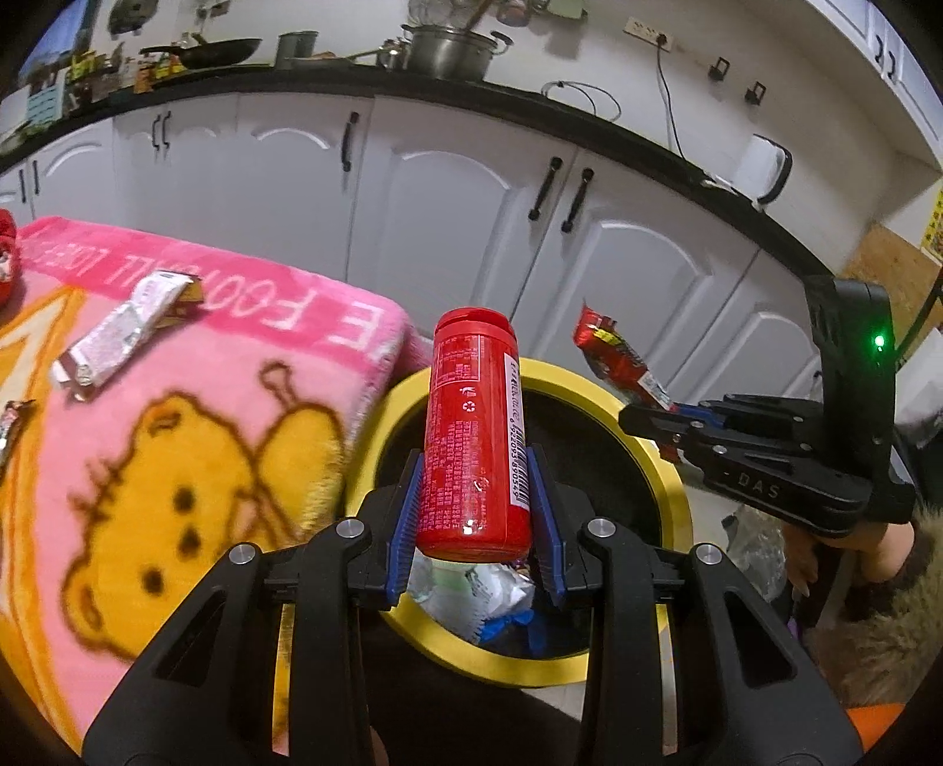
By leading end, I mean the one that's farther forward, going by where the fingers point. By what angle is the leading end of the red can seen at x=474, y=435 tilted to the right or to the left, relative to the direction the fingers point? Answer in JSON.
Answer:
{"direction": "right", "degrees": 2}
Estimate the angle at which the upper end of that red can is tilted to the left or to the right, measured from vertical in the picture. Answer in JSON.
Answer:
{"direction": "right", "degrees": 1}
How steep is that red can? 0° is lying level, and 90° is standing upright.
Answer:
9°
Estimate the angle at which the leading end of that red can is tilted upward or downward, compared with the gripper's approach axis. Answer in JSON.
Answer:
{"direction": "up", "degrees": 36}
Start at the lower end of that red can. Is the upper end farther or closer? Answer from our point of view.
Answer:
Farther
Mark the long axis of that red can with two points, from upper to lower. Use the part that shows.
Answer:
x=476, y=307 and x=470, y=562
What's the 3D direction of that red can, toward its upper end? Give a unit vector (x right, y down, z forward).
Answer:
x=0.02, y=-0.80, z=0.60
